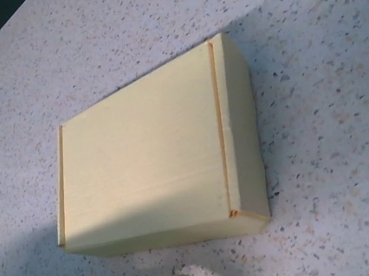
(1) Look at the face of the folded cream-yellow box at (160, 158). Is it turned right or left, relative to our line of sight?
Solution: Left.
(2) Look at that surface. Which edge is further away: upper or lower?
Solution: The upper edge.
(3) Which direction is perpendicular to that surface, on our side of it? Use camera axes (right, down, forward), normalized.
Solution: (-0.59, -0.25, -0.77)
